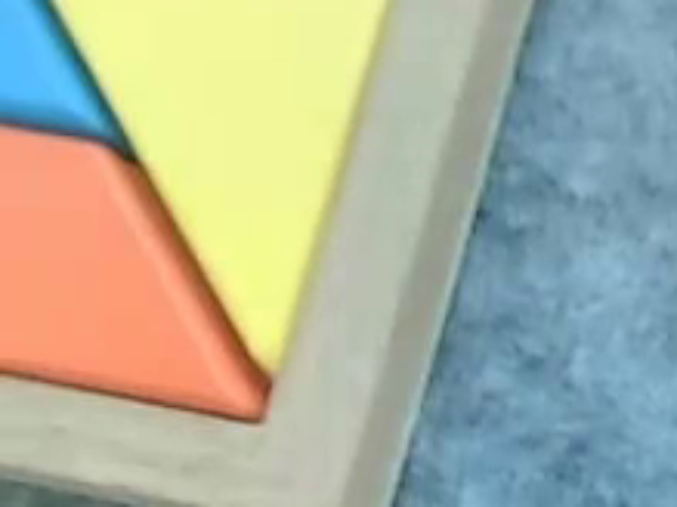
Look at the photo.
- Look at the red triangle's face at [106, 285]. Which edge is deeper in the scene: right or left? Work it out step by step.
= Normal (right, down, forward): (-0.44, -0.37, -0.82)
Result: Left.
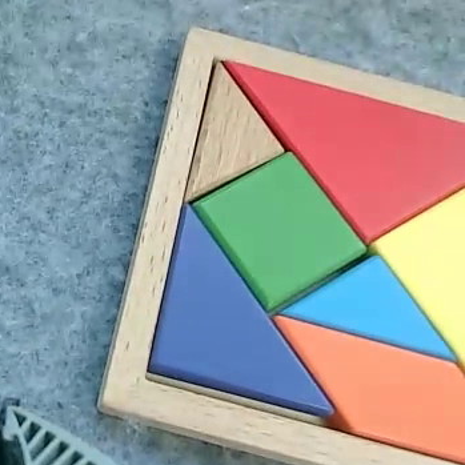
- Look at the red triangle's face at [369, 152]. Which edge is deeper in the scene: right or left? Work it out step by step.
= Normal (right, down, forward): (0.34, -0.43, -0.83)
Result: Right.
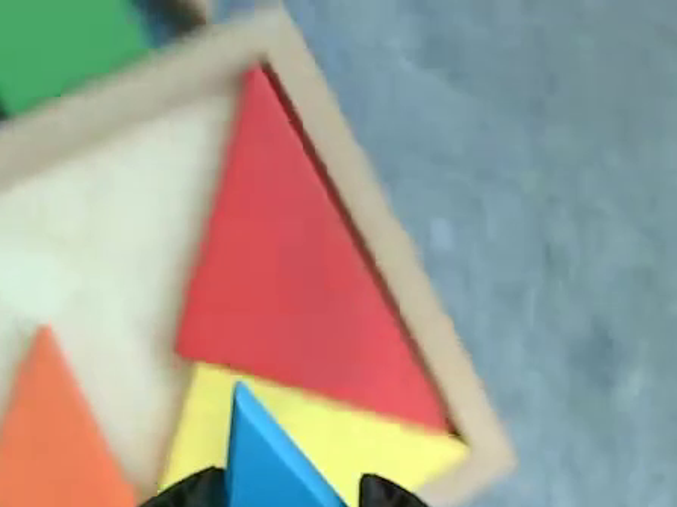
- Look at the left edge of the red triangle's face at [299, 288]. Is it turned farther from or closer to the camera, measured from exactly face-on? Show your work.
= Normal (right, down, forward): (0.29, -0.17, -0.94)
Result: Closer.
